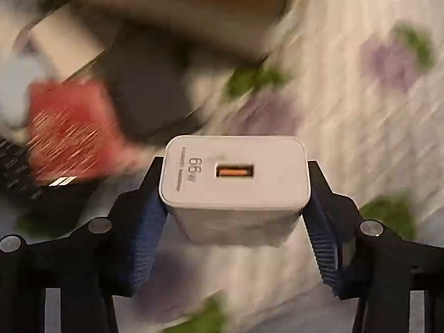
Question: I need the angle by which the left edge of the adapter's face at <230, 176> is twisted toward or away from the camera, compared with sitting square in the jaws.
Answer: 2 deg away

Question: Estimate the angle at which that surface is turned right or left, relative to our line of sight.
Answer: 3 deg left

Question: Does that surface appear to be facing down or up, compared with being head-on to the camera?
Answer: Up

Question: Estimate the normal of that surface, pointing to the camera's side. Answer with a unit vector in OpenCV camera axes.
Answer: [-0.07, -0.47, -0.88]

